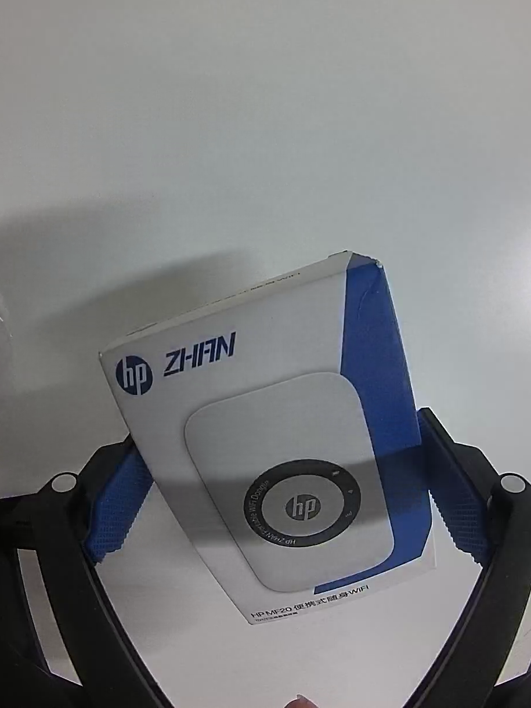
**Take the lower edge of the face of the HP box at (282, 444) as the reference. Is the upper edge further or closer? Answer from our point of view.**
Closer.

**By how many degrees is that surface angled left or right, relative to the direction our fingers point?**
7° right.

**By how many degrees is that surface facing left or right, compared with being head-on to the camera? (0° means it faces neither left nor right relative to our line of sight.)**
6° right.

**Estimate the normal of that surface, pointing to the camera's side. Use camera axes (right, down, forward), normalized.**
[0.05, 0.19, -0.98]

